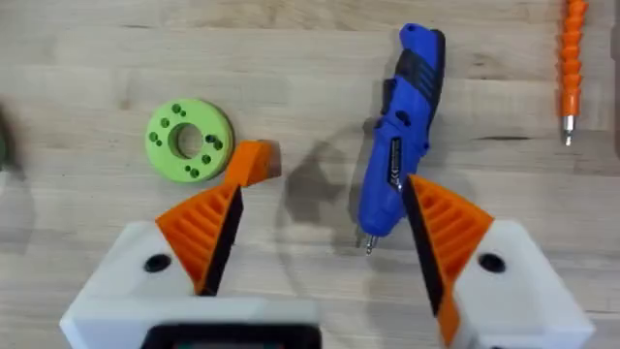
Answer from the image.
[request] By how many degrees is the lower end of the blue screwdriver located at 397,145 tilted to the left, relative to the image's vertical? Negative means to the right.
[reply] 16
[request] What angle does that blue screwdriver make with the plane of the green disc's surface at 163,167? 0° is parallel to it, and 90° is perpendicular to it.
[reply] 3 degrees.
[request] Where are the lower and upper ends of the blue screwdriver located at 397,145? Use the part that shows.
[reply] 365,253 and 431,27
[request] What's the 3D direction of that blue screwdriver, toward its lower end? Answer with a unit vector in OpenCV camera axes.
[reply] [-0.28, 0.96, 0.03]
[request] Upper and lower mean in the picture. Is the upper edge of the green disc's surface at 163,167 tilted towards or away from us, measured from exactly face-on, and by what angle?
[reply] Towards us by 3 degrees.
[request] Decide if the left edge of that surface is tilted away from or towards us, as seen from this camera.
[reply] Away from us.
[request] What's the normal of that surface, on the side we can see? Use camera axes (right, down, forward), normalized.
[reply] [-0.09, 0.06, -0.99]
